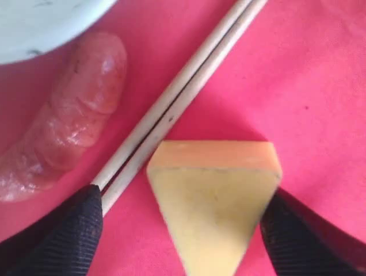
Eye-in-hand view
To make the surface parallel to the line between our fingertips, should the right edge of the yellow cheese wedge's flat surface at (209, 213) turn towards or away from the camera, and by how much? turn it away from the camera by 10°
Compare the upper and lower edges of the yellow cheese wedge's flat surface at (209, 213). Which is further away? the lower edge
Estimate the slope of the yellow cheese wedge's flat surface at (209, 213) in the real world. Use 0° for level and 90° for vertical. 5°
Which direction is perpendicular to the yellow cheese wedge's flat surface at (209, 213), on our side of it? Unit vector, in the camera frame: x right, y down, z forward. x=-0.15, y=0.37, z=-0.92
